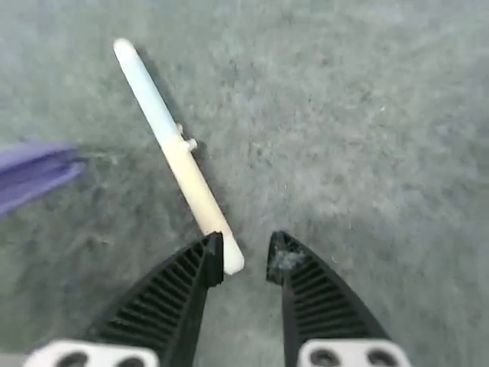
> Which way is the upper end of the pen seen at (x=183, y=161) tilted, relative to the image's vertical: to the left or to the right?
to the left
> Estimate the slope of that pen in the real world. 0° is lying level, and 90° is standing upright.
1 deg
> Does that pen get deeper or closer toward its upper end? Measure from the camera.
deeper
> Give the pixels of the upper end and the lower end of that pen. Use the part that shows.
(x=117, y=39) and (x=240, y=270)
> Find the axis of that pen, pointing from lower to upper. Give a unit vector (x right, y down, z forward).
x=-0.48, y=-0.82, z=0.32
